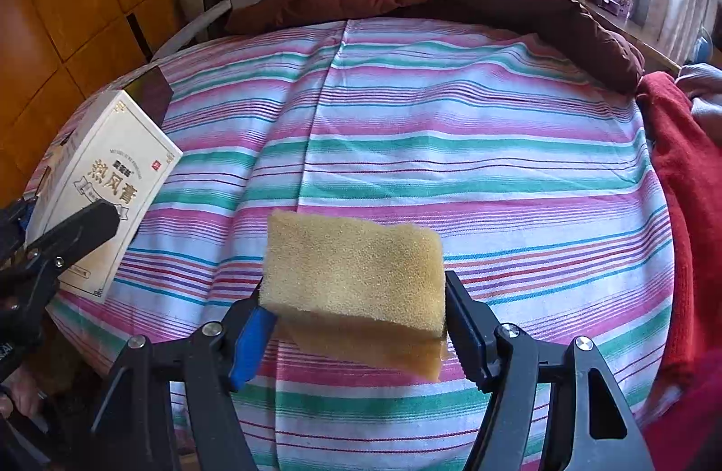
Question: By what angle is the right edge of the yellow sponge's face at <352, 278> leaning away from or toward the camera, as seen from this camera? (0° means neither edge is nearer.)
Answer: 7° toward the camera

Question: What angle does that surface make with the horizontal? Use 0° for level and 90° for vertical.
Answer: 3°

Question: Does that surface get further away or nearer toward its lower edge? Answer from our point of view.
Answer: nearer

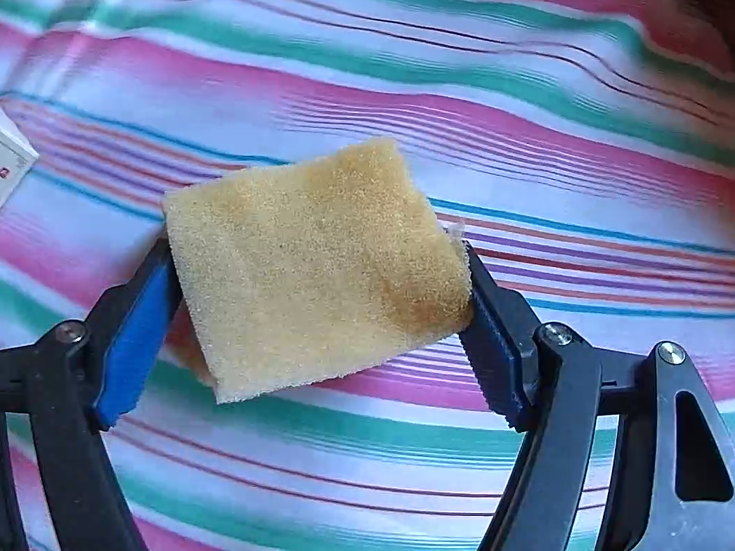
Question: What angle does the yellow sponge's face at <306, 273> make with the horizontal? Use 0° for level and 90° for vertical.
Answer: 2°

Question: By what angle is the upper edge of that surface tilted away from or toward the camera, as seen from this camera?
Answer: 9° away from the camera

